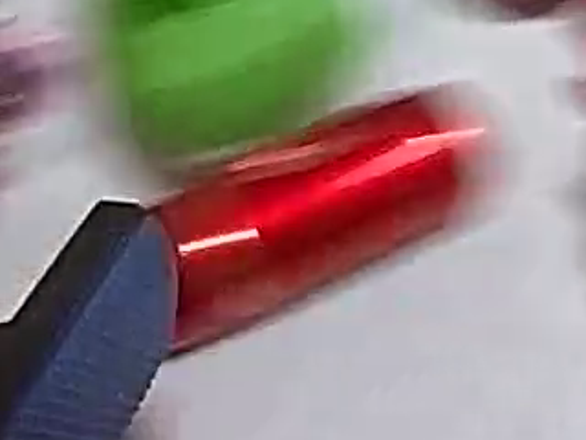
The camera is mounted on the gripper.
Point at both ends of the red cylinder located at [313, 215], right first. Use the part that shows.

[476, 116] and [149, 311]

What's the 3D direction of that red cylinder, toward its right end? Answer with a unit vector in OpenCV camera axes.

(0.86, -0.52, 0.03)

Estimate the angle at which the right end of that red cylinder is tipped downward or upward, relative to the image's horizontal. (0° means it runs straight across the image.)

Up by 31 degrees.

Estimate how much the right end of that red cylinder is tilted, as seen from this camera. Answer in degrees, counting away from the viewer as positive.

3

